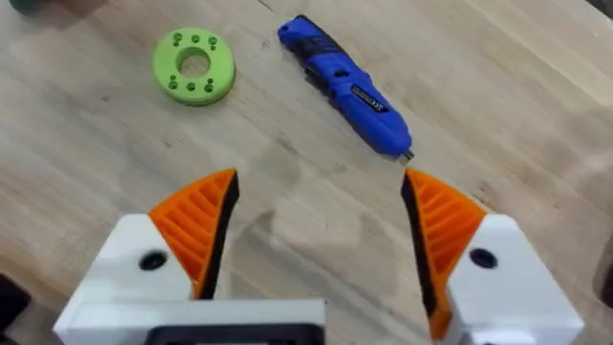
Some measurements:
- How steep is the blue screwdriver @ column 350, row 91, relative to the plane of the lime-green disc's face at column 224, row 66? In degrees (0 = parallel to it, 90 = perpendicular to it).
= 2 deg
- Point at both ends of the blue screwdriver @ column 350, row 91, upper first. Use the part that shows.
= column 288, row 19 and column 409, row 160
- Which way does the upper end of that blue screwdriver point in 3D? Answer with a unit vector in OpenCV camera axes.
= [-0.63, -0.77, 0.07]
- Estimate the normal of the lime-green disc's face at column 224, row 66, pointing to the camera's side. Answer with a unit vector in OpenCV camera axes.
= [0.14, -0.15, -0.98]
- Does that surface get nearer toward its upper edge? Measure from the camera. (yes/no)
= no
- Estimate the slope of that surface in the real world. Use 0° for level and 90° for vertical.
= 0 deg
